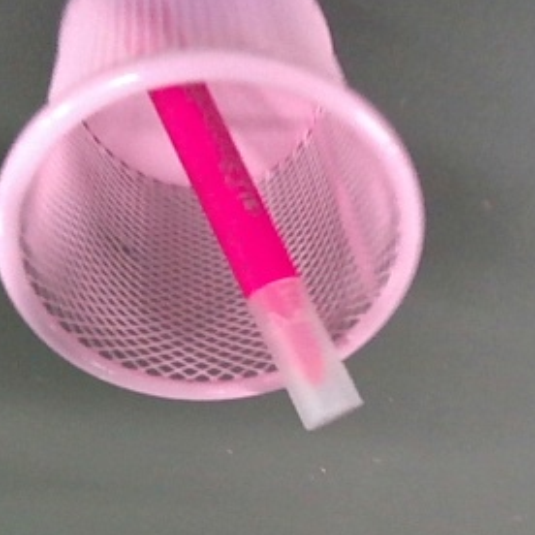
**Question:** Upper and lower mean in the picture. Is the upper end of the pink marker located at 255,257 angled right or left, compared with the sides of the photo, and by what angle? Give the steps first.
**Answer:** Ends: upper 175,81; lower 331,420
Result: Left by 25°.

